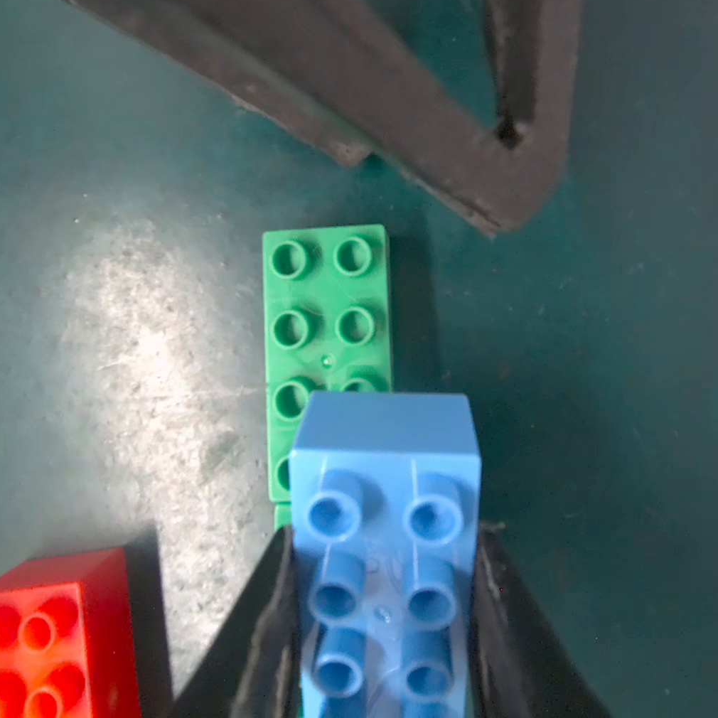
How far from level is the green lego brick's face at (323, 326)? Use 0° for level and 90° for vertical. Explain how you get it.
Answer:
Normal (right, down, forward): [-0.02, 0.03, -1.00]
Up: [-0.06, 0.07, -1.00]
Result: 3 degrees
